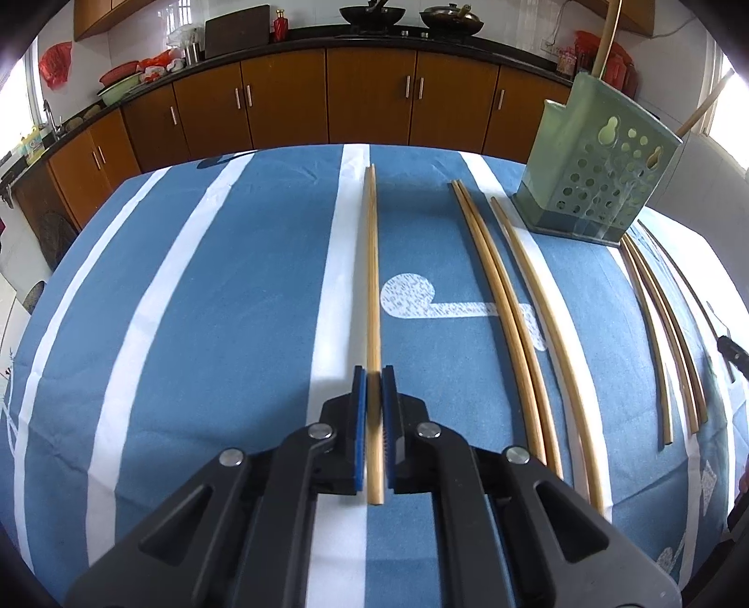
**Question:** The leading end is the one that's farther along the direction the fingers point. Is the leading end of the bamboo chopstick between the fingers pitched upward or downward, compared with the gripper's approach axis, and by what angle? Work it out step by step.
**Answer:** Ends: upper (x=371, y=165); lower (x=375, y=504)
Axis, lower to upper (right, down, forward): [-0.01, -0.80, 0.60]
Fingers: [-0.01, -0.26, 0.97]
Result: 38 degrees up

